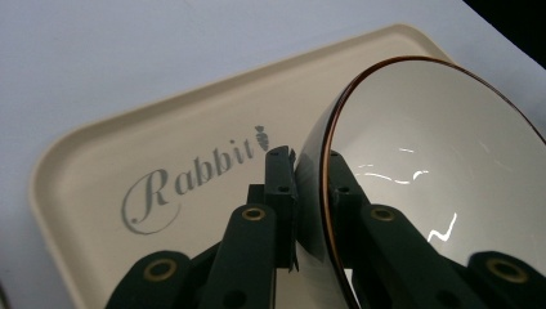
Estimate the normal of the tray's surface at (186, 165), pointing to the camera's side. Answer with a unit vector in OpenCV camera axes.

(0.31, -0.46, -0.83)

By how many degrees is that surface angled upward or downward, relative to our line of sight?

25 degrees upward

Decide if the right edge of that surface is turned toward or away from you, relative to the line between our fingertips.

Away from me

